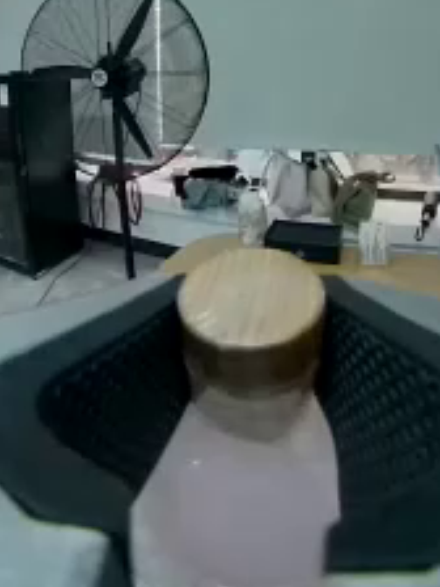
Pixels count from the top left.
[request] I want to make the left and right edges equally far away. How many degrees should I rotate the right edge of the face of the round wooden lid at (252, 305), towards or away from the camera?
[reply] turn it 3 degrees away from the camera
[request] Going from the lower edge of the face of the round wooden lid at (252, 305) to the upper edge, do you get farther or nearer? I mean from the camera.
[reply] farther
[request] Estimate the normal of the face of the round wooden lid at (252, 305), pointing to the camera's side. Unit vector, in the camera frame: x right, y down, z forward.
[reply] (-0.09, -0.57, -0.82)
